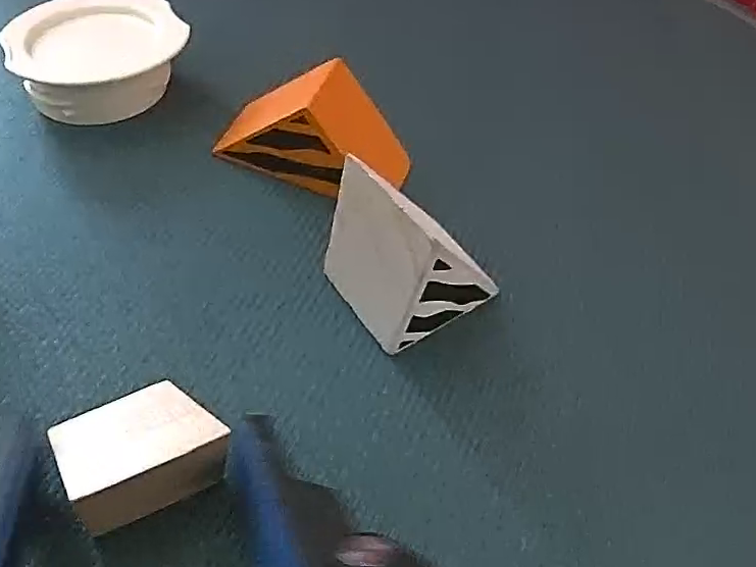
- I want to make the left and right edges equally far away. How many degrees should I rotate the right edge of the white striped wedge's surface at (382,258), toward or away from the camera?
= Turn it 52 degrees away from the camera
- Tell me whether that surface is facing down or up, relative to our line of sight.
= Down
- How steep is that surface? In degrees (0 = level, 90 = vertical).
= 87 degrees
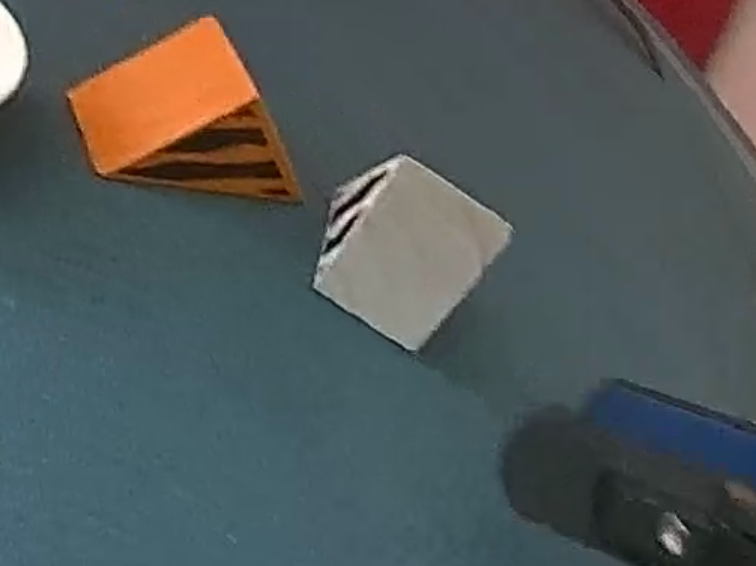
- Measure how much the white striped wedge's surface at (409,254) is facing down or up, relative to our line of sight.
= 33 degrees down
